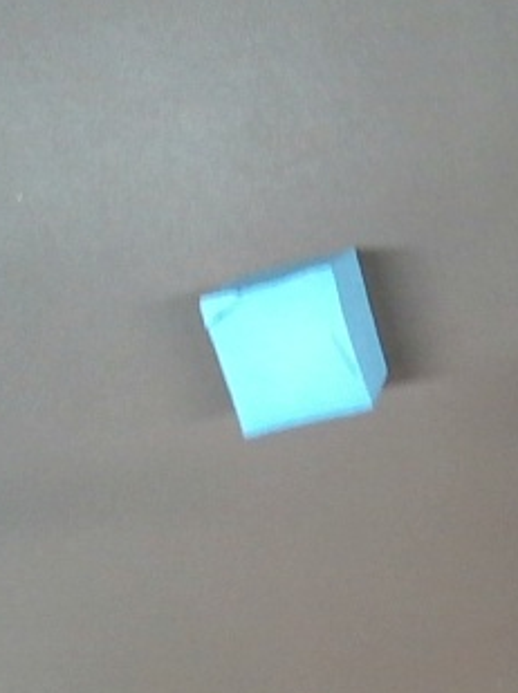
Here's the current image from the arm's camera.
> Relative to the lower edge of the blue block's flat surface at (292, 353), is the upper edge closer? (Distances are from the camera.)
Yes
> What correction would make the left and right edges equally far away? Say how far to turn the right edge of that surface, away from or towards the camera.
Turn it 12° away from the camera
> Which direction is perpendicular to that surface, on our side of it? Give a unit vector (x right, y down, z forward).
(-0.24, 0.21, -0.95)
